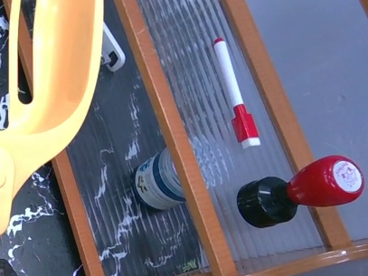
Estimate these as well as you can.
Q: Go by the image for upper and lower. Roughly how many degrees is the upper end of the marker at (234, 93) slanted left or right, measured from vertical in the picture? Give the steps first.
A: Ends: upper (217, 38); lower (250, 147)
Result: 17° left
